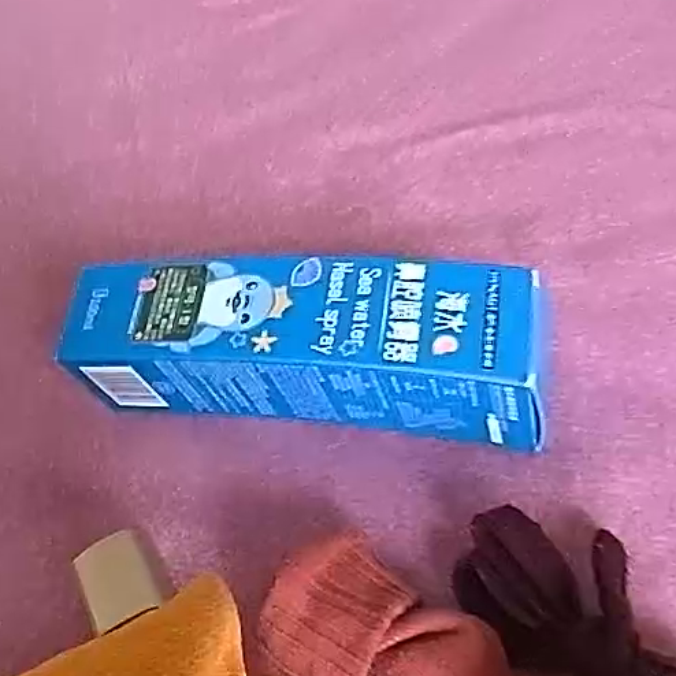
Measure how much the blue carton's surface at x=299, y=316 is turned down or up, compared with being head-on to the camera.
34 degrees up.

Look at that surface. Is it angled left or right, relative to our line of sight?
Left.

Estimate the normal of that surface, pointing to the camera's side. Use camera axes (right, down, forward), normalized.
x=-0.26, y=-0.52, z=-0.81

